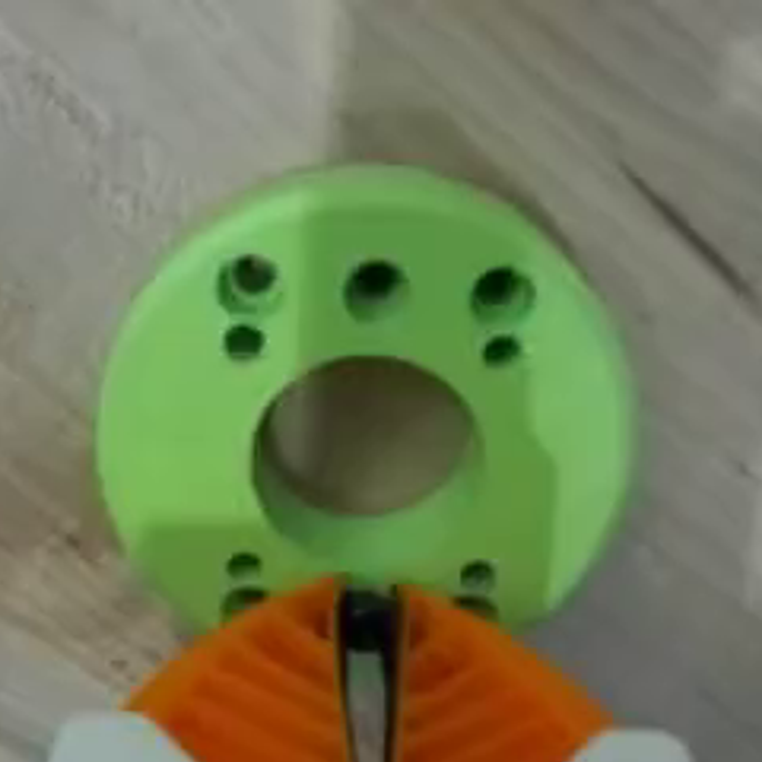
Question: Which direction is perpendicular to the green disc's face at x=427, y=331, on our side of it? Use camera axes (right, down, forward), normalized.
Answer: x=0.02, y=0.34, z=-0.94

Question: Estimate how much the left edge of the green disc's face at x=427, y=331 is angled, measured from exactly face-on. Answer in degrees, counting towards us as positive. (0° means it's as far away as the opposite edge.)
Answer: 3

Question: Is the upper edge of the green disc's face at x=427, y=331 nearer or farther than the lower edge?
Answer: Nearer.

